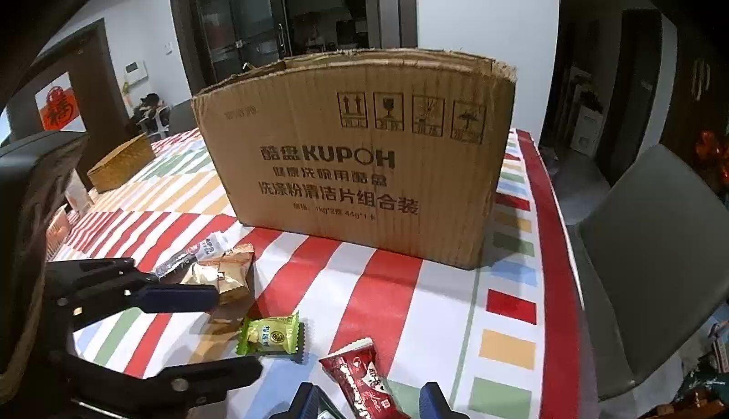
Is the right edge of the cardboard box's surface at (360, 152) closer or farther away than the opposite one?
Closer.
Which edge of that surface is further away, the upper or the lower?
Lower.
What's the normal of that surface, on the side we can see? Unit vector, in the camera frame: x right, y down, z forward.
[-0.36, 0.60, -0.72]
